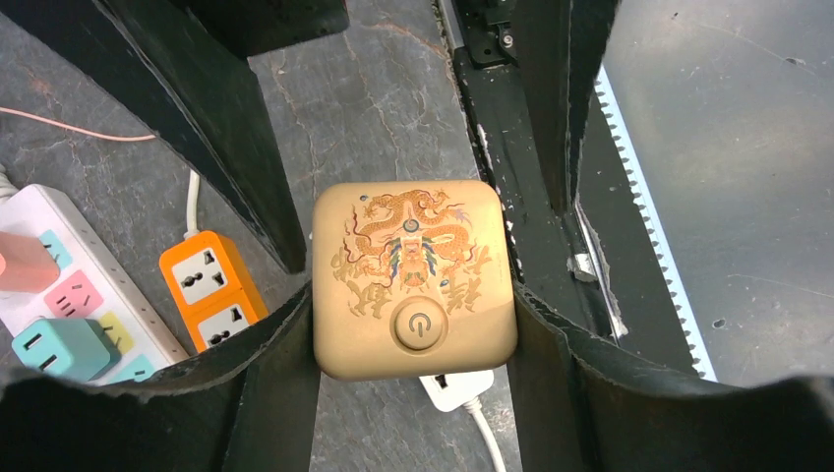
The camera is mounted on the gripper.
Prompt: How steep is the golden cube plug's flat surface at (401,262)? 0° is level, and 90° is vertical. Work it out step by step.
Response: Normal (right, down, forward): [0.07, -0.28, -0.96]
Up: [-0.02, -0.20, -0.98]
Result: 7 degrees

